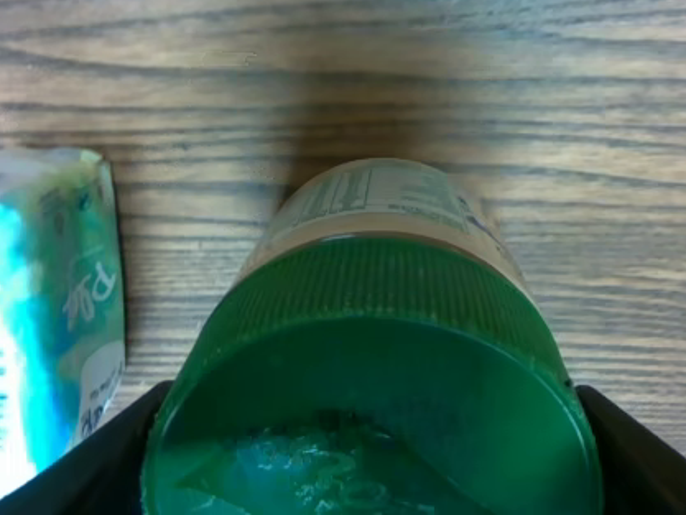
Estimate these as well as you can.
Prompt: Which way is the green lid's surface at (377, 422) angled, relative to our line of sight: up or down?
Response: Down

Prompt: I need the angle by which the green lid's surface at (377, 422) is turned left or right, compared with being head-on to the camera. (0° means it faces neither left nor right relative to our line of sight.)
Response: 0°

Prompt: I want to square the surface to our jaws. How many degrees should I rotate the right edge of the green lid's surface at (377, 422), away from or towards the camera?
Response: Turn it 2° towards the camera

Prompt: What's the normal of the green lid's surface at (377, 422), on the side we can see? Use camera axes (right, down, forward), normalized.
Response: (-0.06, 0.26, -0.96)

